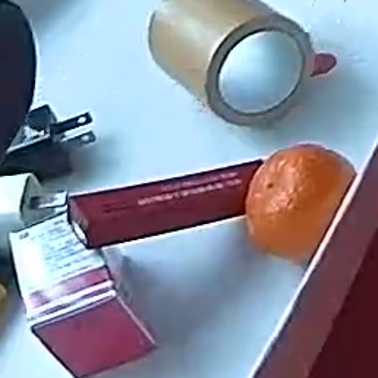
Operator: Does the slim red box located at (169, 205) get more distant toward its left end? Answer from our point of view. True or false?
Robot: false
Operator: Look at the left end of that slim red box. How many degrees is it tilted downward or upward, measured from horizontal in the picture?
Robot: 14 deg downward
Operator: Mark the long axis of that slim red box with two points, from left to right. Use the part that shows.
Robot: (71, 227) and (266, 180)
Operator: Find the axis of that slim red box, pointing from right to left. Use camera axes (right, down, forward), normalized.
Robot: x=-0.88, y=0.25, z=-0.41
